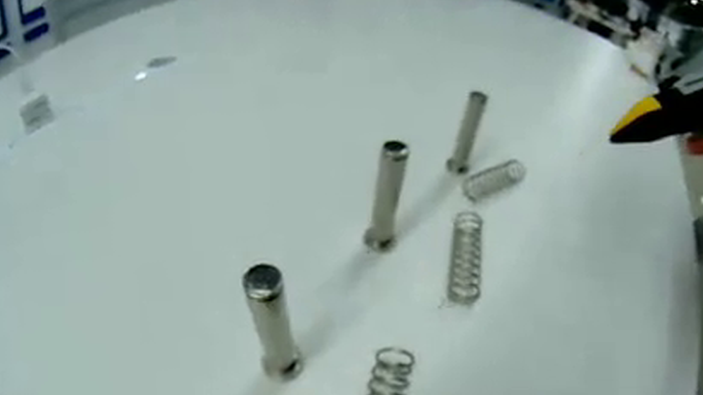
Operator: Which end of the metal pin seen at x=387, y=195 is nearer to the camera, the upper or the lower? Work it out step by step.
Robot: Ends: upper x=396, y=140; lower x=378, y=250
Axis, lower to upper (right, down, forward): [0.05, -0.76, -0.65]
Result: Upper
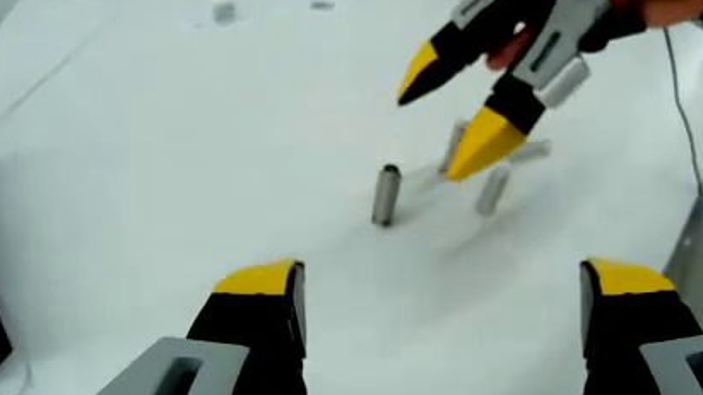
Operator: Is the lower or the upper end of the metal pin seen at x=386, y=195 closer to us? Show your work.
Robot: Ends: lower x=379, y=226; upper x=392, y=165
Axis, upper to lower (right, down, forward): [-0.07, 0.64, 0.77]
Result: Upper
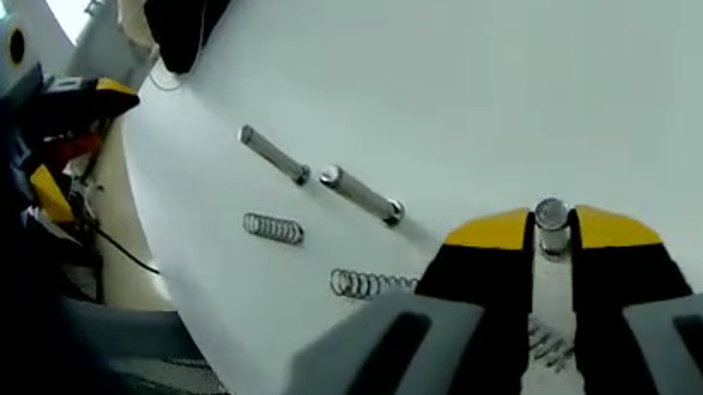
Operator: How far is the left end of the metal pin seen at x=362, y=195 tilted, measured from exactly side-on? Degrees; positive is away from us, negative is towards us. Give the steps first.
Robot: Ends: left x=323, y=169; right x=402, y=219
Axis, right to left (right, down, forward): [-0.57, -0.32, -0.76]
Result: -52
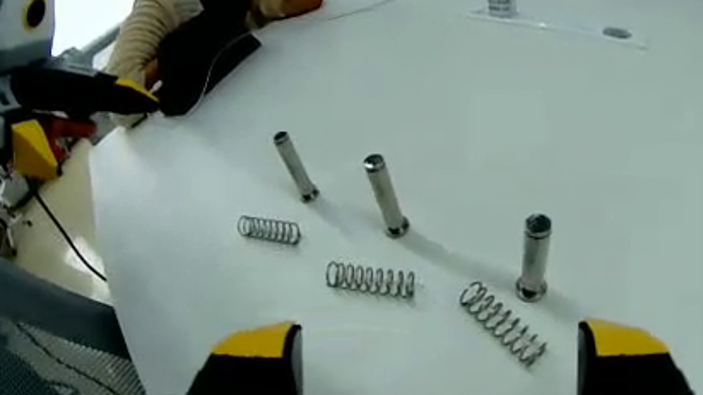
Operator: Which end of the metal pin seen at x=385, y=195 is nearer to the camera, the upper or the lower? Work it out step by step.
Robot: Ends: upper x=371, y=154; lower x=400, y=236
Axis, lower to upper (right, down, forward): [-0.30, -0.68, -0.67]
Result: Upper
